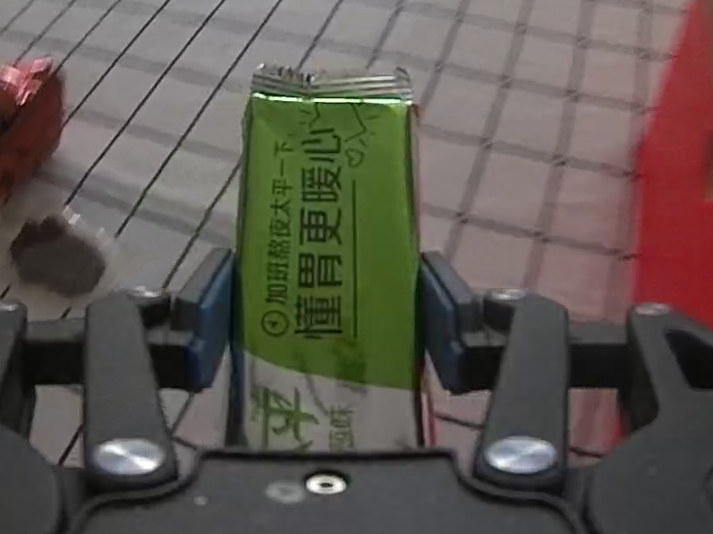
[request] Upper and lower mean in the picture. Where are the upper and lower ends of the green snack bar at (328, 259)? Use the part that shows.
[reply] (328, 67) and (329, 450)
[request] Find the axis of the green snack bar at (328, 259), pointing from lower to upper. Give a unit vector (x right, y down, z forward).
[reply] [-0.02, -0.96, 0.27]
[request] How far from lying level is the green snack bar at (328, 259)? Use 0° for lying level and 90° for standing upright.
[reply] 15°.
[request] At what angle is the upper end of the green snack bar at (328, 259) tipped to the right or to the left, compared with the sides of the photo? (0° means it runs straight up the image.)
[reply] 0°.
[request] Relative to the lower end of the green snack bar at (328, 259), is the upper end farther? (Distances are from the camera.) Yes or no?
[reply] Yes.
